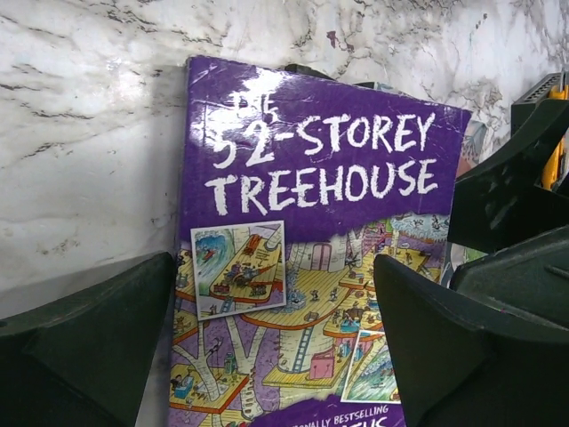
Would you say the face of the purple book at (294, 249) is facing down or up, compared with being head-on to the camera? Down
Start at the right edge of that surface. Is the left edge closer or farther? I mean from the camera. Closer
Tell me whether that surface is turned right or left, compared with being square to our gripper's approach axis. Right
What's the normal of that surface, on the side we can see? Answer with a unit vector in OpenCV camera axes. x=0.32, y=0.15, z=-0.94
